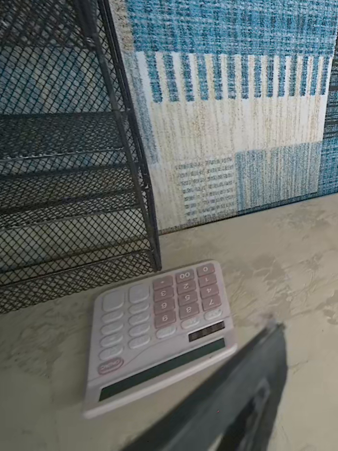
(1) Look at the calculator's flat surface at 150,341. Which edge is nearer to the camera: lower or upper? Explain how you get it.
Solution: Normal (right, down, forward): (-0.15, -0.77, -0.63)
Result: The lower edge
